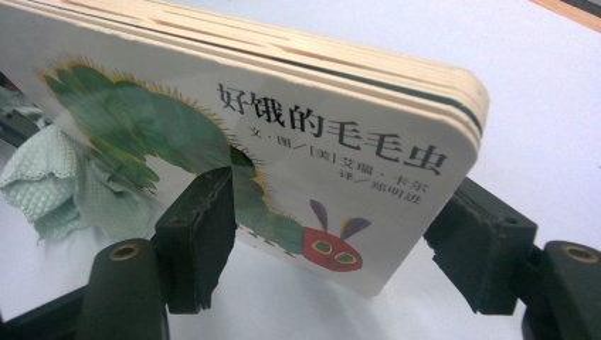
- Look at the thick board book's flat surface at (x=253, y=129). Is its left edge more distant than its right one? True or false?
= true
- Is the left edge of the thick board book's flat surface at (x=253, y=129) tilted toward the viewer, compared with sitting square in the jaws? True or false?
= false
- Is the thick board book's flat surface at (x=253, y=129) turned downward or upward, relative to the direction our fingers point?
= downward
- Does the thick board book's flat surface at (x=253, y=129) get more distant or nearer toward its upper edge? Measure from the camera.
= nearer
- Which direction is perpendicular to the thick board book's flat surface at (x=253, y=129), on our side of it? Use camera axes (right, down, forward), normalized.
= [-0.42, 0.74, -0.52]
